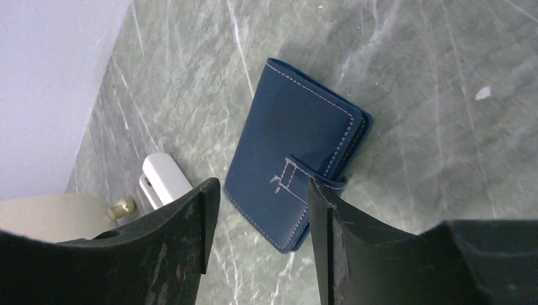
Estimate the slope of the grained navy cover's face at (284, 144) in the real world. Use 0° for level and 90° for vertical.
2 degrees
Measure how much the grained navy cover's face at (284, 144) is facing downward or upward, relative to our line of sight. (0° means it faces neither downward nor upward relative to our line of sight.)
8 degrees downward
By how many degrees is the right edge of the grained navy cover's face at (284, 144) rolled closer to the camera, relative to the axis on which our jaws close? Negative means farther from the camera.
40
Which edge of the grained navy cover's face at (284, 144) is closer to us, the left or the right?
the right edge
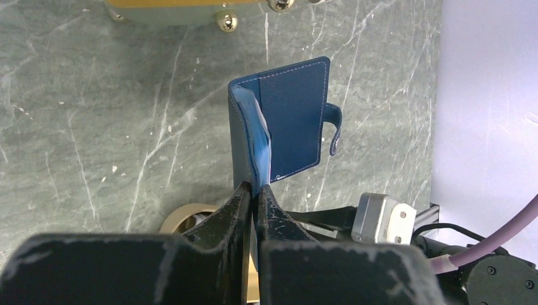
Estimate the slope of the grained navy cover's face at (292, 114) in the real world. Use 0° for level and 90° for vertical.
22 degrees
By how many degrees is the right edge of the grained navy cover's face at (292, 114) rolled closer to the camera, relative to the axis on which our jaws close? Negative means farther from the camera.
-29
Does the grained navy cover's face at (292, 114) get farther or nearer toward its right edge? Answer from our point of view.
farther
